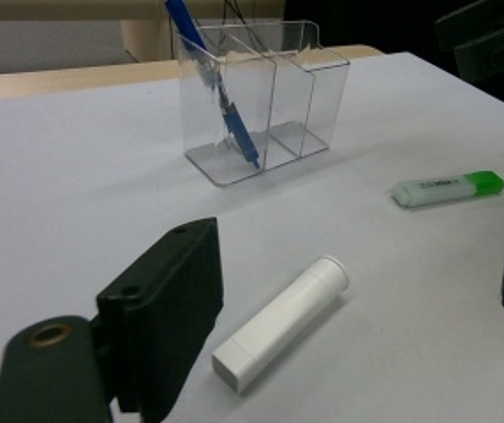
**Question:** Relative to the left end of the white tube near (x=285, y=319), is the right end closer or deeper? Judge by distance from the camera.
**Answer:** deeper

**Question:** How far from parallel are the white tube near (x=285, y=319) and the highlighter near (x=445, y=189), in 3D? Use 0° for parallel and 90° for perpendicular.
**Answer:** 29°

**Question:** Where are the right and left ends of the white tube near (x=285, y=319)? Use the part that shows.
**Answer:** (x=341, y=265) and (x=222, y=379)

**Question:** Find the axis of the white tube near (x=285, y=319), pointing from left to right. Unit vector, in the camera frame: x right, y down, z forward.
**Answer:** [0.72, -0.48, 0.50]

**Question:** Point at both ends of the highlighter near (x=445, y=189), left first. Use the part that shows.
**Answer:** (x=392, y=197) and (x=503, y=180)

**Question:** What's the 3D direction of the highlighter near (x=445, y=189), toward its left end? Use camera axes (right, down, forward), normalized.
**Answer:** [-0.96, 0.14, -0.23]

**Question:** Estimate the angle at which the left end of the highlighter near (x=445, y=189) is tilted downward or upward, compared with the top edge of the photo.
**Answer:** 9° downward

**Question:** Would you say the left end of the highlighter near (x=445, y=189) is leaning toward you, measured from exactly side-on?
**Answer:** yes

